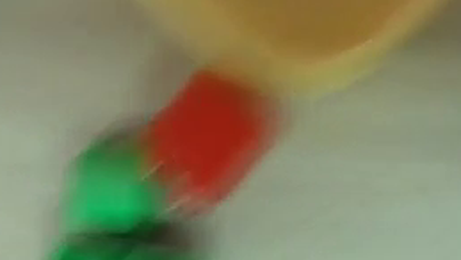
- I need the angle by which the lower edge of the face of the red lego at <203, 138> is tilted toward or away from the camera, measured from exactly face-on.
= toward the camera by 12 deg
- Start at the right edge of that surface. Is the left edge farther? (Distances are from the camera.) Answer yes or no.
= yes
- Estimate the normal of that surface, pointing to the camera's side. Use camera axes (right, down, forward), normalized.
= (-0.18, -0.21, -0.96)
